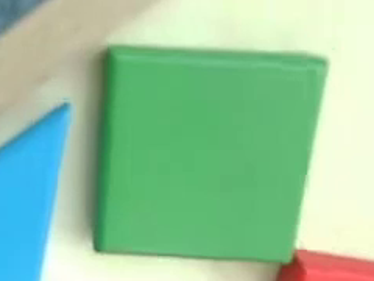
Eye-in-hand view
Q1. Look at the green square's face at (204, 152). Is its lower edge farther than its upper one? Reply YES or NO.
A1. YES

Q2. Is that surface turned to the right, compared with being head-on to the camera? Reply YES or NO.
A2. YES

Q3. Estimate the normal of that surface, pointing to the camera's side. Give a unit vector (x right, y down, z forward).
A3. [0.16, 0.24, -0.96]

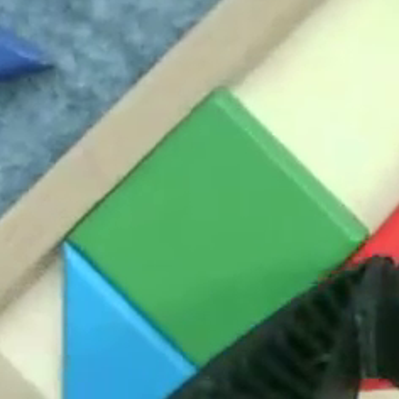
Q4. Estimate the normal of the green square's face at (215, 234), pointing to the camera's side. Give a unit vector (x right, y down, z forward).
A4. [-0.32, 0.10, -0.94]

